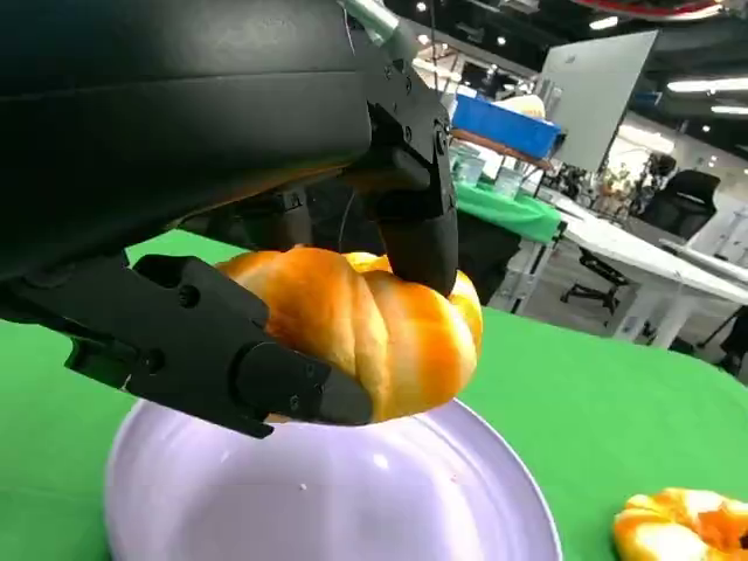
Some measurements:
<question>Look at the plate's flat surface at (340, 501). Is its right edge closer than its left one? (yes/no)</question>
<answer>No.</answer>
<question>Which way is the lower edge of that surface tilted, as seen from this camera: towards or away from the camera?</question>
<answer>Towards.</answer>
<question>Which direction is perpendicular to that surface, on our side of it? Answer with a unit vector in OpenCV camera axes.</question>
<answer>(0.29, -0.90, -0.34)</answer>
